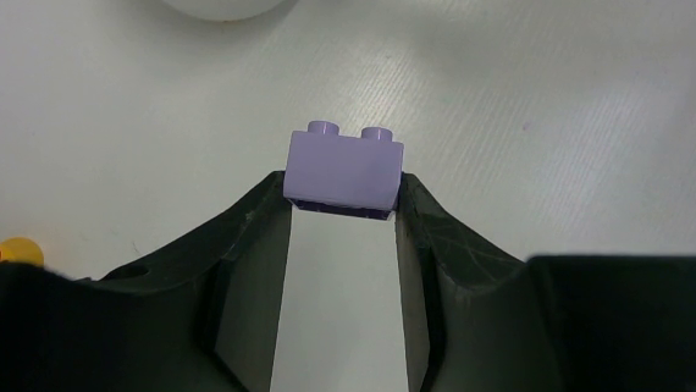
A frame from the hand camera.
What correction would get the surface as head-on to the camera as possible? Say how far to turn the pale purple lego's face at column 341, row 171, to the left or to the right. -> Turn it 2 deg right
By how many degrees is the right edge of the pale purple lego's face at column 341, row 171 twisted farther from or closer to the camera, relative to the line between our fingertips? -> 1 deg farther
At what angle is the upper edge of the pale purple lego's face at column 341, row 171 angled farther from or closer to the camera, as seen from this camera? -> 3 deg farther
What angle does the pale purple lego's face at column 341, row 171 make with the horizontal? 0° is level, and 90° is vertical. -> 3 deg
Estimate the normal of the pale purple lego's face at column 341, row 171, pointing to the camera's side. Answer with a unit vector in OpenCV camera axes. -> [-0.02, 0.01, -1.00]
